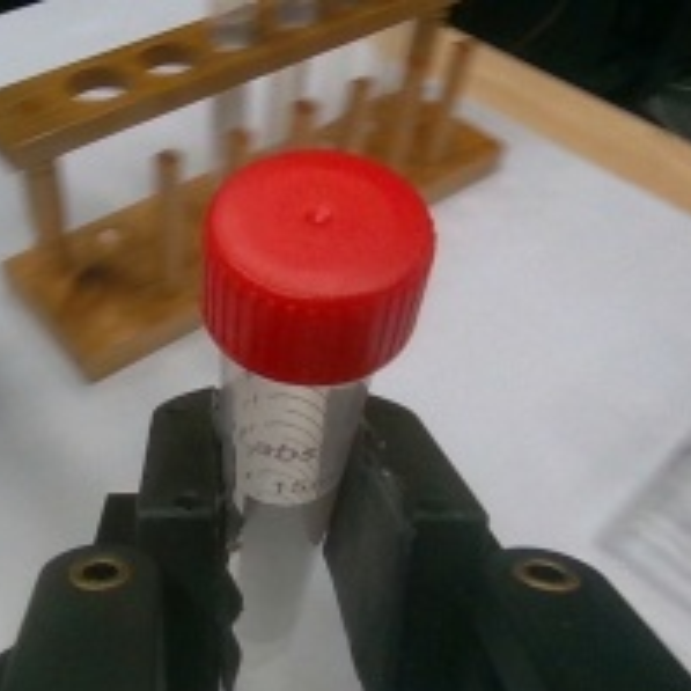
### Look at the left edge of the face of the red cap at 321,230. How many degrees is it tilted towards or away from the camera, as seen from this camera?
5° towards the camera.

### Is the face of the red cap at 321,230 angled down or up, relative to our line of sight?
Up.

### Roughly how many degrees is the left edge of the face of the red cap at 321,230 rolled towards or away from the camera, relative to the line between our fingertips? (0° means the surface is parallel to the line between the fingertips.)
4° away from the camera.

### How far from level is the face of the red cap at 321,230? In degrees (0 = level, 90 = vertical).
7°.

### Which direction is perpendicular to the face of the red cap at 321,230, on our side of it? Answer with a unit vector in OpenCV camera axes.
[0.09, -0.62, -0.78]

